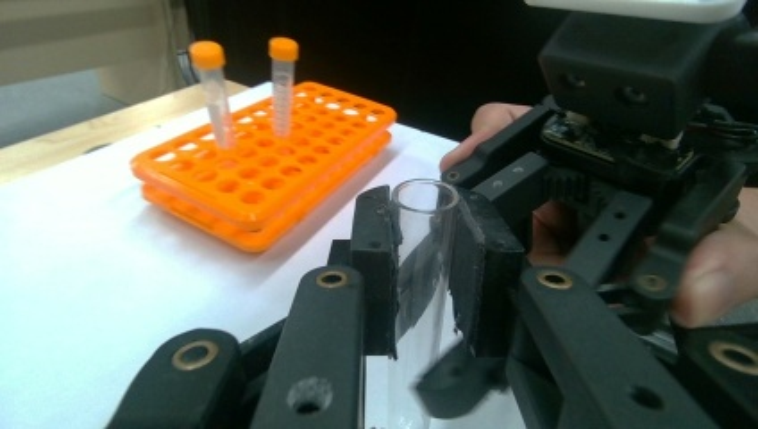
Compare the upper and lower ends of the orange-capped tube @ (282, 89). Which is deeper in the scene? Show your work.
Ends: upper (284, 37); lower (281, 137)
Axis, lower to upper (right, down, forward): x=0.18, y=-0.73, z=-0.65
Result: The lower end.

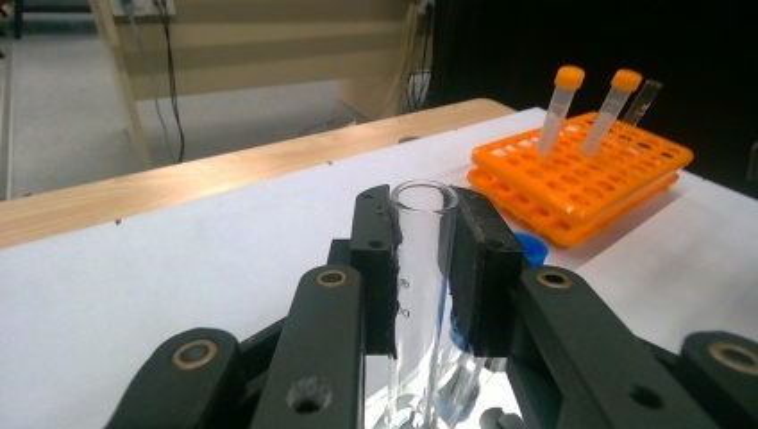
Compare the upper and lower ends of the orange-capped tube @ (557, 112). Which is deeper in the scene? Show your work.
Ends: upper (573, 66); lower (541, 154)
Axis, lower to upper (right, down, forward): x=0.00, y=-0.70, z=-0.71
Result: The lower end.

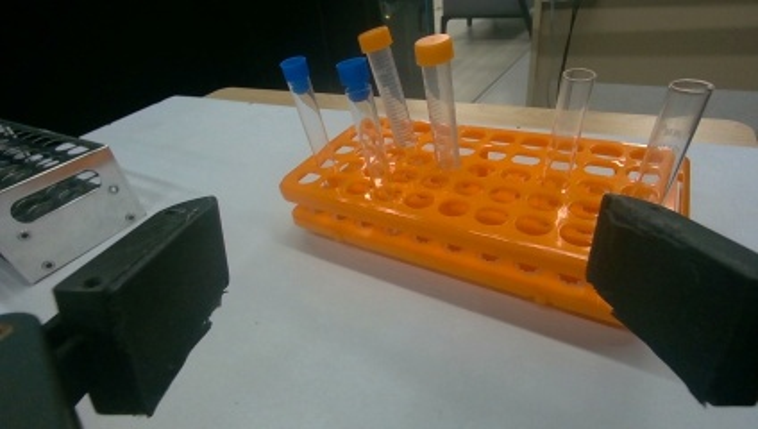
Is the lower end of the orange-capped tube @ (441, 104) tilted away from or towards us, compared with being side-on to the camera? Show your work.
Ends: lower (450, 169); upper (431, 35)
Axis, upper to lower (right, down, forward): x=0.23, y=0.74, z=0.63
Result: Away from us.

